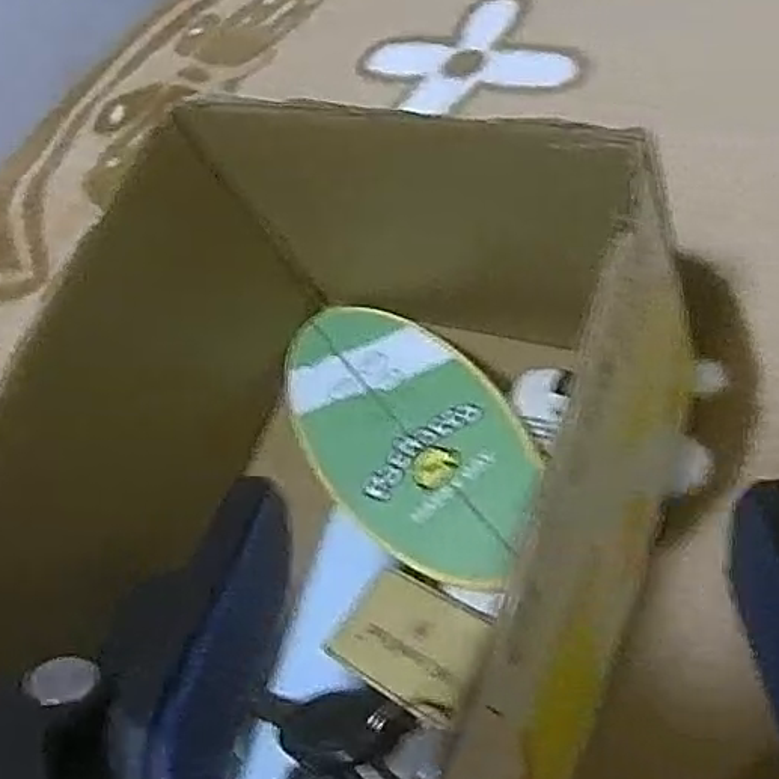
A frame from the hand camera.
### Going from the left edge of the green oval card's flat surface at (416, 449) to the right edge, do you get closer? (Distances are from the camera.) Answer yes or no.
Yes

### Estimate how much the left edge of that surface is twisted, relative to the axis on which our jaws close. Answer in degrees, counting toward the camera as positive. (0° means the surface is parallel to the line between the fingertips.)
-26

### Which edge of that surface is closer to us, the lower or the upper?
Lower

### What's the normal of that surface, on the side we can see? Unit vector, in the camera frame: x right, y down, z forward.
[-0.51, -0.60, -0.62]

